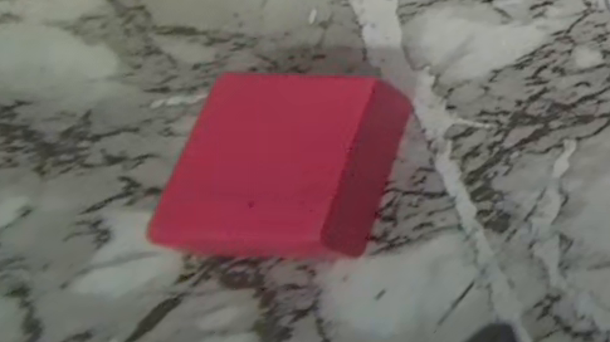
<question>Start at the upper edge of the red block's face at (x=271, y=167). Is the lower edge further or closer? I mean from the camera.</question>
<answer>closer</answer>
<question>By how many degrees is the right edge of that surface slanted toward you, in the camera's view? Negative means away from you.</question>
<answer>32</answer>
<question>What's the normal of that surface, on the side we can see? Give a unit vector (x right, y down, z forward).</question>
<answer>x=-0.49, y=-0.27, z=-0.83</answer>
